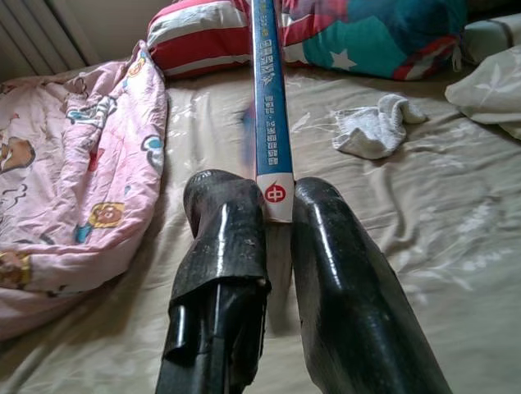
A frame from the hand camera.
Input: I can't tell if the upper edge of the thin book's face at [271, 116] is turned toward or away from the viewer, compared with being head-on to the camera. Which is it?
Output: Away
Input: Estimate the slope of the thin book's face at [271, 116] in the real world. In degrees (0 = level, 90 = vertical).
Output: 13 degrees
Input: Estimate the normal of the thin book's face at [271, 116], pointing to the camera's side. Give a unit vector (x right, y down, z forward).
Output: (-0.14, -0.52, -0.84)
